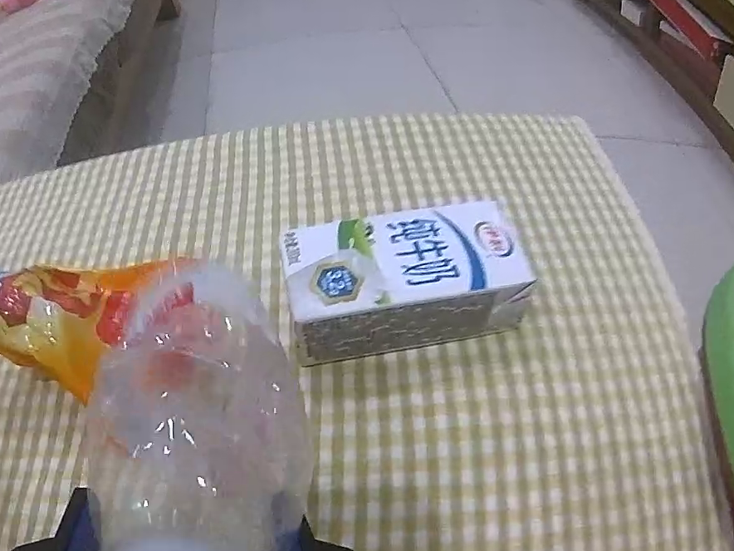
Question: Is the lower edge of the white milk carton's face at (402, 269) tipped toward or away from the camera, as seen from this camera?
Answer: Toward the camera

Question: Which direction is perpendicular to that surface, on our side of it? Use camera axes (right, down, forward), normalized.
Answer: [0.00, -0.62, -0.78]

